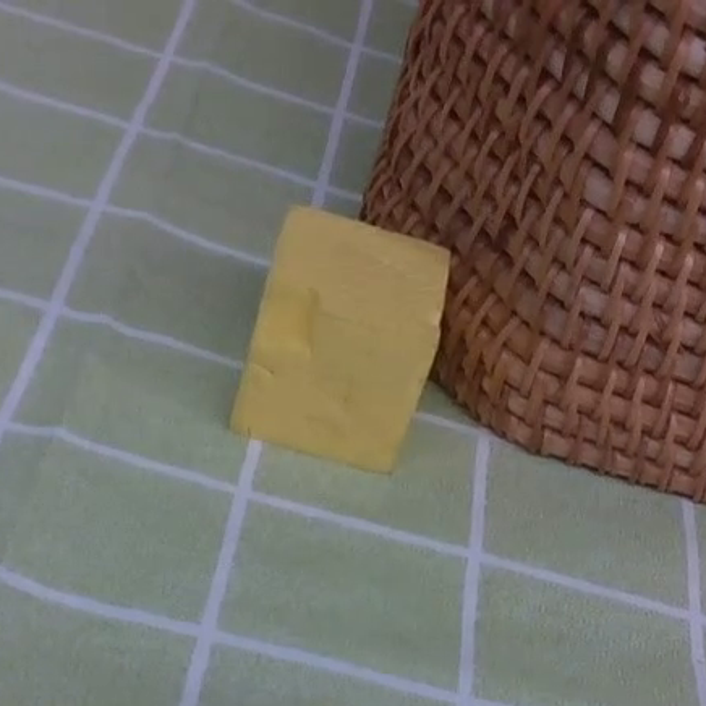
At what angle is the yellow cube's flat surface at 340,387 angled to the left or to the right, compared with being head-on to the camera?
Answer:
7° left
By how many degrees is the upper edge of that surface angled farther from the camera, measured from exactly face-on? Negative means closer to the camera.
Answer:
-36
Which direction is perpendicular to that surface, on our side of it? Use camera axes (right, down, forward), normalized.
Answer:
x=-0.10, y=0.56, z=-0.82
